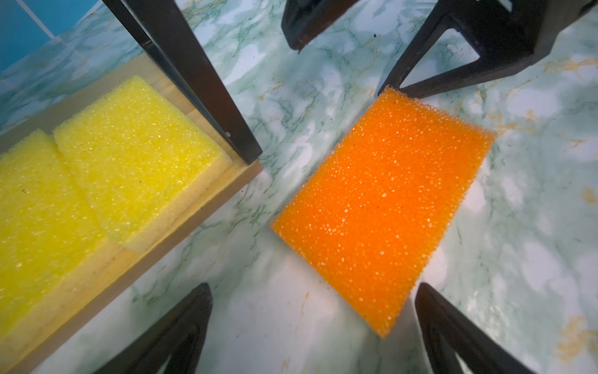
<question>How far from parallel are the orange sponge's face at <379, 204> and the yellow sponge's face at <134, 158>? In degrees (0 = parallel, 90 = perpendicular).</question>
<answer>4°</answer>
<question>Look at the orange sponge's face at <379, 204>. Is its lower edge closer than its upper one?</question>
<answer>yes</answer>
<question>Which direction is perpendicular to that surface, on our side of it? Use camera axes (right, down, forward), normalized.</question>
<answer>x=-0.21, y=-0.40, z=-0.89</answer>
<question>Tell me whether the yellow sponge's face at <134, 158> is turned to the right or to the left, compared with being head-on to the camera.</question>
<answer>to the left</answer>
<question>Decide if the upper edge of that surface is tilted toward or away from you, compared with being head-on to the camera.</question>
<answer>away from me</answer>
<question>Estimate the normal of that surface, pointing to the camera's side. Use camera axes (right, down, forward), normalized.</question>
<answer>x=-0.17, y=-0.45, z=-0.88</answer>
